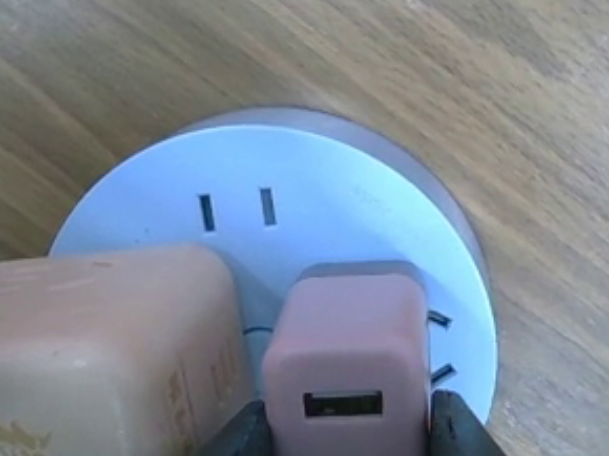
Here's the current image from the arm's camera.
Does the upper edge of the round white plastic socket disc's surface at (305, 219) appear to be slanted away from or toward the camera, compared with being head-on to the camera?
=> Toward
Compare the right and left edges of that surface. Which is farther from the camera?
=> The left edge
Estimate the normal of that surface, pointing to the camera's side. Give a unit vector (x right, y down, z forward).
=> x=-0.15, y=0.21, z=-0.97
